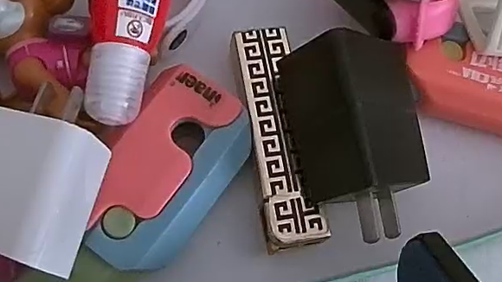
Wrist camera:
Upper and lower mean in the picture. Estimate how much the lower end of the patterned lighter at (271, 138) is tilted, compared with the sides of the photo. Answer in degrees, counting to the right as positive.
10
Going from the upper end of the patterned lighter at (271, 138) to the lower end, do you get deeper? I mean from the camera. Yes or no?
No
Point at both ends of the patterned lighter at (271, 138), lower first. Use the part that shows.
(289, 248) and (250, 28)
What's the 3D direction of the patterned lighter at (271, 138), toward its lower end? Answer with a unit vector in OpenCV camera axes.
(0.16, 0.94, -0.31)
